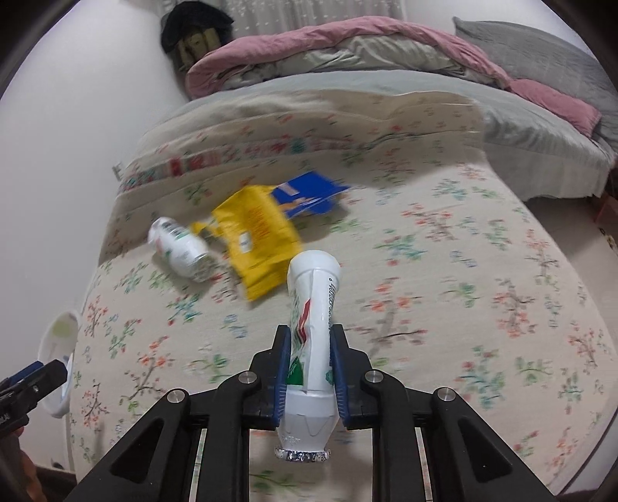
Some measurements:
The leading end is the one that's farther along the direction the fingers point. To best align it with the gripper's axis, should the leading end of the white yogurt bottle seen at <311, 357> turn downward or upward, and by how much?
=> Turn it 30° downward.
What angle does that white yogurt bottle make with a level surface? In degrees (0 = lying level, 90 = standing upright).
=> 9°.
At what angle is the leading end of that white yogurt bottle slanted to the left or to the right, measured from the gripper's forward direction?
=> 2° to the right.
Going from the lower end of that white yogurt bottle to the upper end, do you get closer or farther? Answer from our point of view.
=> Farther.
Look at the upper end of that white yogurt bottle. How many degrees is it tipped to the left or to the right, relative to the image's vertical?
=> 2° to the right.
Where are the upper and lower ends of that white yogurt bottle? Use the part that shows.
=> <315, 249> and <306, 462>
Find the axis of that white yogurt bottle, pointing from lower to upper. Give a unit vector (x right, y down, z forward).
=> (0.04, -0.64, 0.77)
